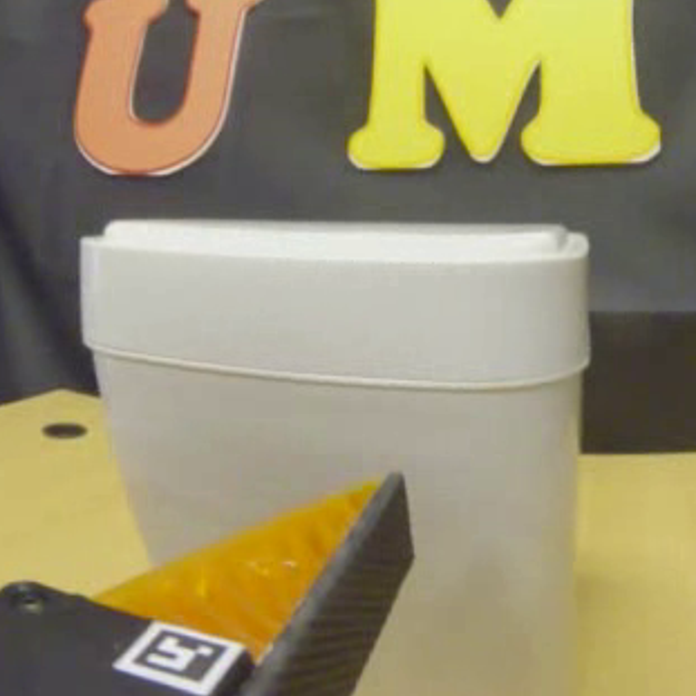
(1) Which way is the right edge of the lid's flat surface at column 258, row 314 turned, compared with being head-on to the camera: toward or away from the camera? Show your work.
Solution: Normal (right, down, forward): [-0.31, 0.26, -0.92]
Result: Toward the camera.
